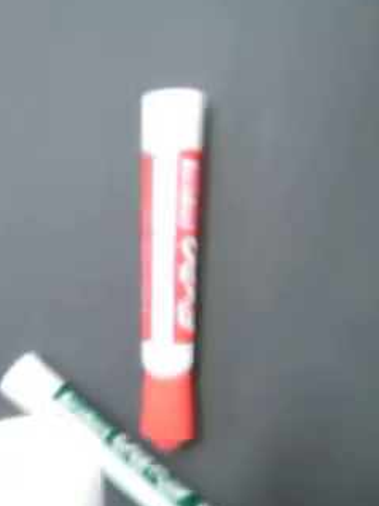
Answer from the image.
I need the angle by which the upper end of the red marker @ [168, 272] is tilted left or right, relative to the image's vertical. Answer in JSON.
{"direction": "none", "degrees": 0}
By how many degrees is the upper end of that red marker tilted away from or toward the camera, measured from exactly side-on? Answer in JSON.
{"direction": "toward", "degrees": 9}
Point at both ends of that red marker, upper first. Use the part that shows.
[170, 89] and [167, 449]
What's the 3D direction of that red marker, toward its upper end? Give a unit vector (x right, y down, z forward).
[0.00, -0.99, -0.11]
